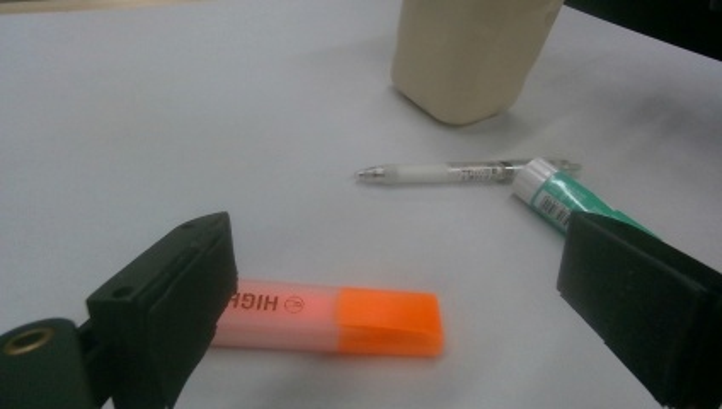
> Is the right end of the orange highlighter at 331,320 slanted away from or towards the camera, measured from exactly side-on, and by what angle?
away by 1°
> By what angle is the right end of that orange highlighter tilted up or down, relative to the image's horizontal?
down by 4°
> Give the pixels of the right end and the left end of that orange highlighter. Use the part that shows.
441,326 and 218,312
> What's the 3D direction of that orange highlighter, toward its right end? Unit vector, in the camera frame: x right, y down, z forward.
[0.99, 0.08, 0.07]
